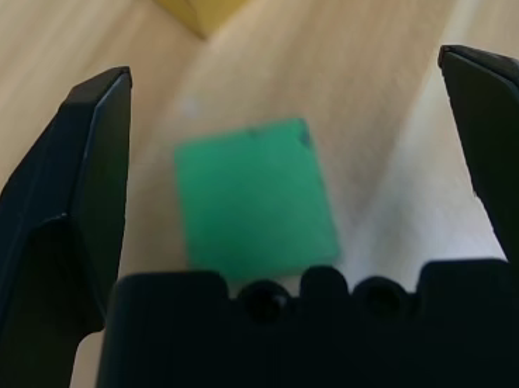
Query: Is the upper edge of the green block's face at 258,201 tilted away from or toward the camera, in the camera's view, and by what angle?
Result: 6 deg away from the camera
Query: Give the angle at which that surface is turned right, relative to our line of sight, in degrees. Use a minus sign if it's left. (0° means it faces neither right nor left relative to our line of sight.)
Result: -4
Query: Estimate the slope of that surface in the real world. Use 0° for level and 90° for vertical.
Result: 5 deg
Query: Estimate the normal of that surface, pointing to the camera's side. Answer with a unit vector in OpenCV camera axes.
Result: [-0.06, -0.12, -0.99]
